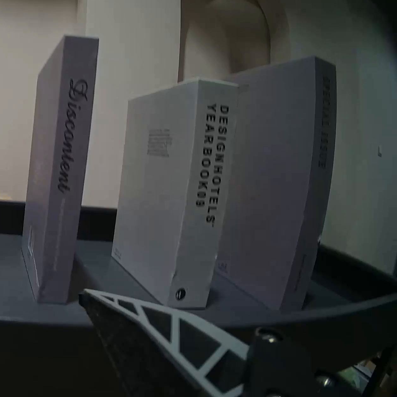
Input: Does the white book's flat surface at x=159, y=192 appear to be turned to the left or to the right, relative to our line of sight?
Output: left
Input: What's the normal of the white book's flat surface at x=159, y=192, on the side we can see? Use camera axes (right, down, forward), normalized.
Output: [-0.81, -0.05, -0.59]
